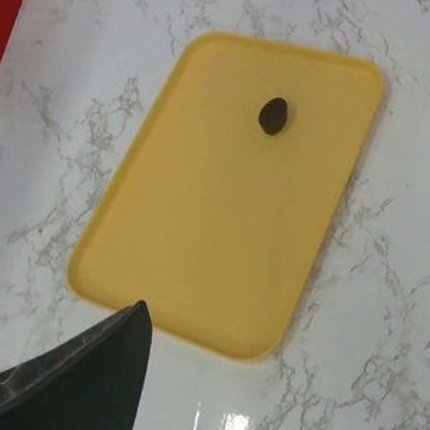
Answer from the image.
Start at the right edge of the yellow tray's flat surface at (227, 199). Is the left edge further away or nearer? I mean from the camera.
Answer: Further away.
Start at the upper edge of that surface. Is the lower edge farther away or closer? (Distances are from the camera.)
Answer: Closer.
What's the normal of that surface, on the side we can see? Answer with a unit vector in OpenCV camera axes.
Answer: [-0.33, -0.41, -0.85]
